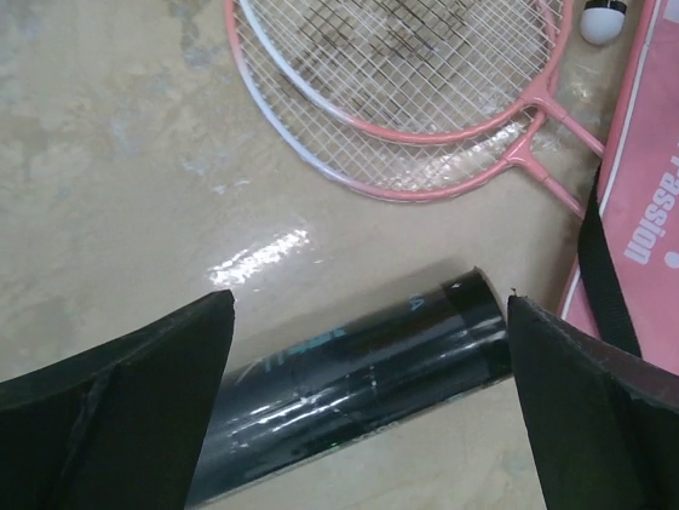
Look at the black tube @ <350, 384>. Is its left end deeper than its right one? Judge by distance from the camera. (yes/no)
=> Yes.
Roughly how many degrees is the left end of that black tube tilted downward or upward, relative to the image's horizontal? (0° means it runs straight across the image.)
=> 24 degrees downward.
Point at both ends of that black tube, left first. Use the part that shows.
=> <174, 462> and <503, 316>
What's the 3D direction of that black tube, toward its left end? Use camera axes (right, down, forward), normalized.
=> [-0.91, 0.40, 0.11]
